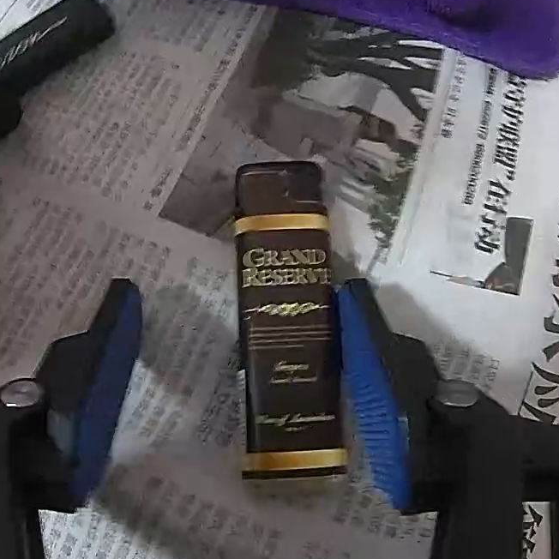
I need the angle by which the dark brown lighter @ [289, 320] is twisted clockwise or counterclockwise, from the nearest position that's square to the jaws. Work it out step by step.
Ends: upper [275, 161]; lower [300, 477]
Axis, lower to upper (right, down, forward): x=-0.08, y=-0.96, z=0.28
Fingers: x=-0.07, y=-0.47, z=0.88
Result: Counterclockwise by 4 degrees.

